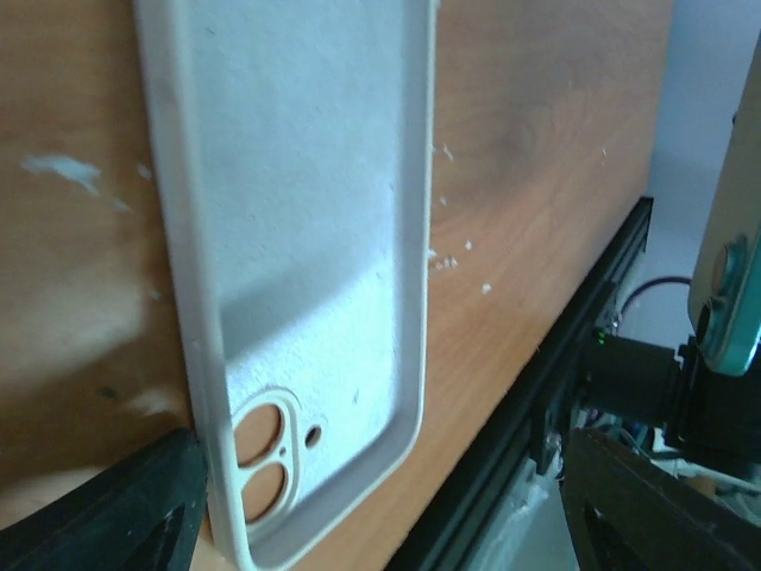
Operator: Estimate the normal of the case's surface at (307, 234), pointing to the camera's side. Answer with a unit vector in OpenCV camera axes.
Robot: x=0.80, y=0.19, z=-0.56
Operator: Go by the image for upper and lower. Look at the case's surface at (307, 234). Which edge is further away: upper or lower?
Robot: Lower
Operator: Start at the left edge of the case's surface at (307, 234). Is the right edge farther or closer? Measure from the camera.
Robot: Farther
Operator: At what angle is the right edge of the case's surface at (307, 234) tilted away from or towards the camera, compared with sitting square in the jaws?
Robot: 54 deg away
